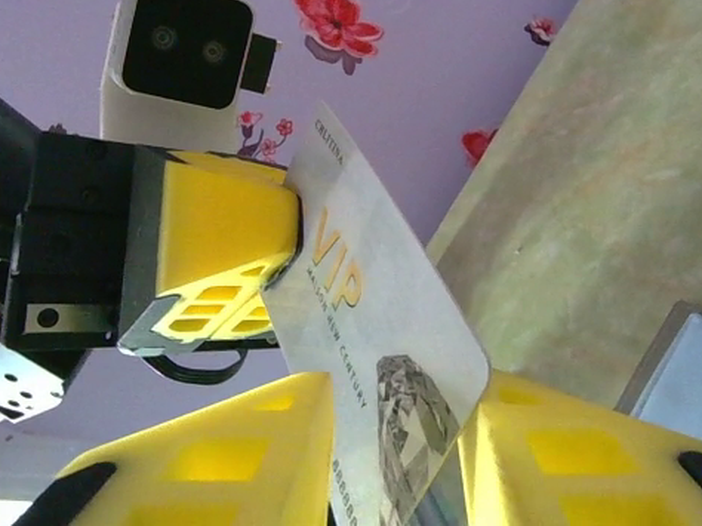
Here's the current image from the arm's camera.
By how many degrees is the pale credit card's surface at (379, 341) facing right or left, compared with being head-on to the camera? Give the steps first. Normal (right, down, forward): [-0.84, -0.08, -0.53]
Result: 55° left
